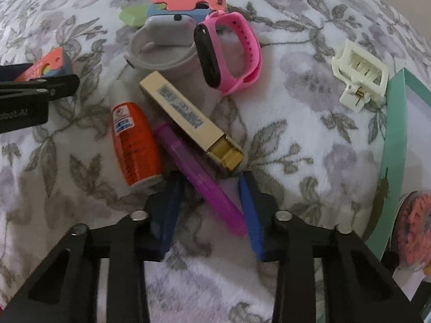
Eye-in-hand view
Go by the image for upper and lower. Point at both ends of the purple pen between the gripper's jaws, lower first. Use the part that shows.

(247,233) and (158,125)

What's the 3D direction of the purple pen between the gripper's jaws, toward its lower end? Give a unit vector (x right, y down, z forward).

(0.64, 0.76, -0.09)

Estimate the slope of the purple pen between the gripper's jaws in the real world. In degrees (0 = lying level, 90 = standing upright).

2°

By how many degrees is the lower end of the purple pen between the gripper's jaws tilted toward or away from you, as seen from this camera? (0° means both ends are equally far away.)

Toward by 4°

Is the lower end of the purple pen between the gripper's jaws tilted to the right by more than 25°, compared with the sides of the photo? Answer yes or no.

Yes

